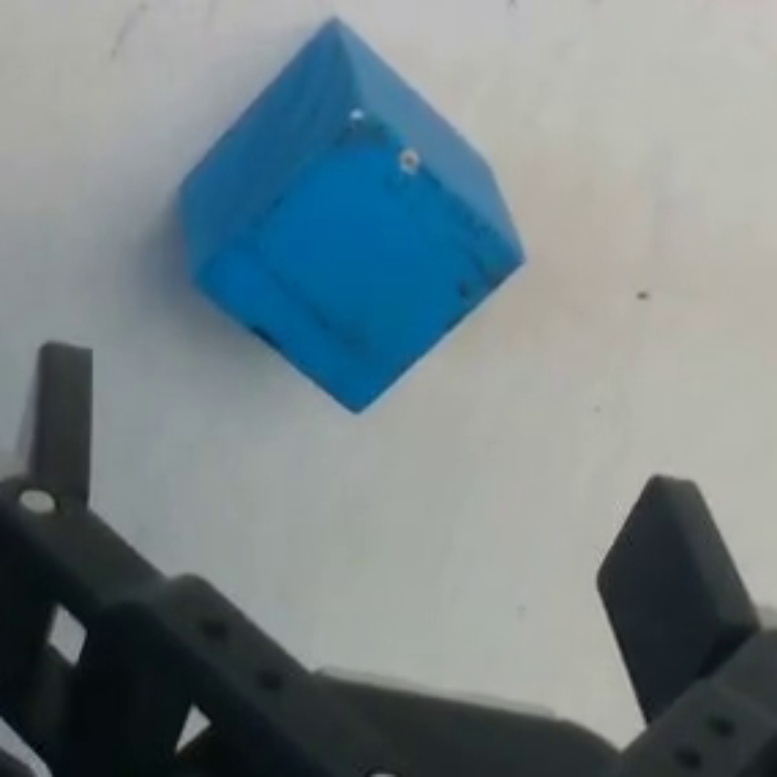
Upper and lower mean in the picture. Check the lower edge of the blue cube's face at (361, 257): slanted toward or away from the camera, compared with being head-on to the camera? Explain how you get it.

Normal (right, down, forward): x=0.13, y=0.53, z=-0.84
Result: Away

